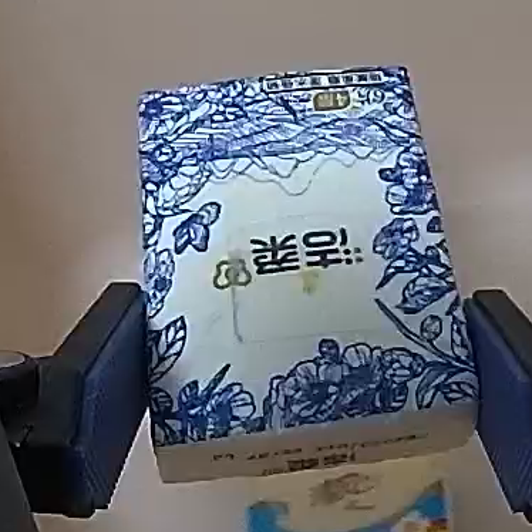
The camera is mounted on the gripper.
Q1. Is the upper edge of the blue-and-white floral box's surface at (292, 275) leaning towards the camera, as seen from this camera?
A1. Nope.

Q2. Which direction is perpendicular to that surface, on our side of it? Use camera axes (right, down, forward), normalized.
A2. x=-0.06, y=-0.44, z=-0.89

